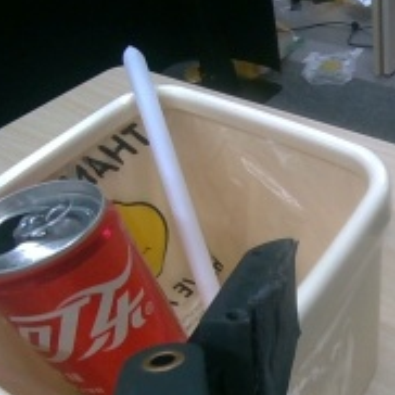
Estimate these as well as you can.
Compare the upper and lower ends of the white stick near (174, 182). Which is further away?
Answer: Upper.
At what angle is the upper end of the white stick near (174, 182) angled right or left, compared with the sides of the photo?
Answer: 18 degrees left.
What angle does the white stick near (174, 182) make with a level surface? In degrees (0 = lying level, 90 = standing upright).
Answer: 42 degrees.
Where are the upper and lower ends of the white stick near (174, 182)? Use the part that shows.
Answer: (129, 46) and (214, 304)
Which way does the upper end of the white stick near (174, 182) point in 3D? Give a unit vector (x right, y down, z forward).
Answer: (-0.29, -0.94, 0.16)
